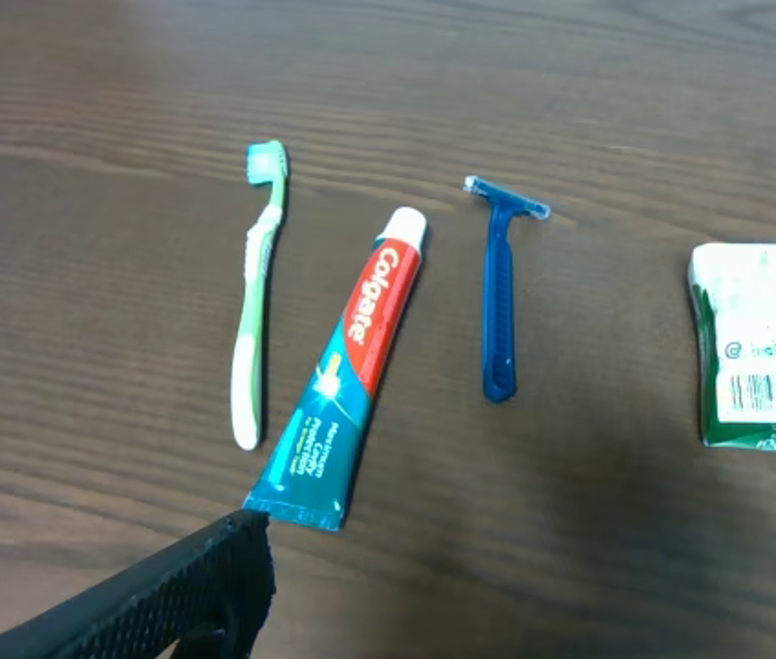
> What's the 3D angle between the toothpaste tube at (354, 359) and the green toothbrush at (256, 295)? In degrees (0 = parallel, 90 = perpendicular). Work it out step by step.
Ends: upper (415, 210); lower (288, 521)
Axis, lower to upper (right, down, forward): x=0.31, y=-0.83, z=0.46
Other ends: upper (276, 141); lower (235, 449)
Other axis, lower to upper: x=-0.03, y=-0.79, z=0.61
Result: 21 deg
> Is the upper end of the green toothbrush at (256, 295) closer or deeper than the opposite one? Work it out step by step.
Ends: upper (276, 141); lower (235, 449)
Axis, lower to upper (right, down, forward): x=-0.03, y=-0.79, z=0.61
Result: deeper
